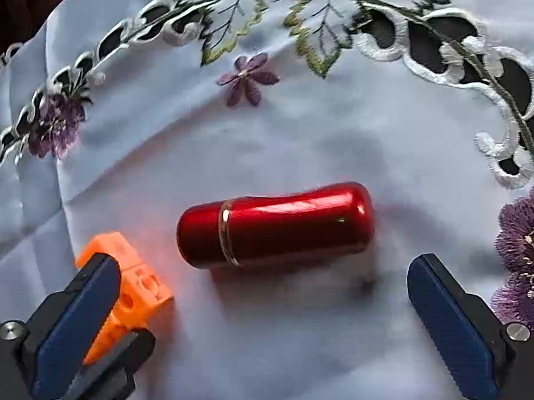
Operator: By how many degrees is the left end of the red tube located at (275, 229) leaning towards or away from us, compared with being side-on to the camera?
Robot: Away from us by 18°.
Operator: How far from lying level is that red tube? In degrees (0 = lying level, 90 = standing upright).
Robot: 2°.
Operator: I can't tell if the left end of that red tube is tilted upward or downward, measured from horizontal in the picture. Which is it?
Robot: Downward.
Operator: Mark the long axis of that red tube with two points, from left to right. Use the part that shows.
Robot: (177, 241) and (372, 213)
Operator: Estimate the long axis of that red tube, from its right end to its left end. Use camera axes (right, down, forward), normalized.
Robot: (-0.94, 0.16, 0.29)
